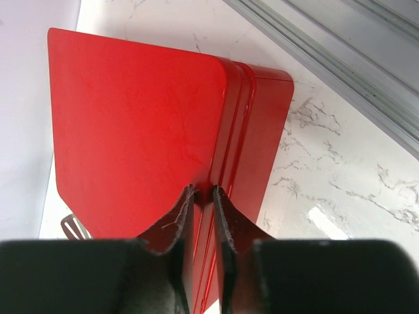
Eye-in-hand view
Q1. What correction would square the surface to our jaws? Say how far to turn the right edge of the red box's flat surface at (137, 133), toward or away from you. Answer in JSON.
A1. {"turn": "away", "degrees": 42}

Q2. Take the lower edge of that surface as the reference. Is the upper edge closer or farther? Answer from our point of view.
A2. Closer.

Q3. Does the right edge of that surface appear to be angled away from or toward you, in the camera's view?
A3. Toward.

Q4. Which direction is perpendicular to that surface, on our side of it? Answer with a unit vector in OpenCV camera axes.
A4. x=-0.66, y=0.16, z=-0.73

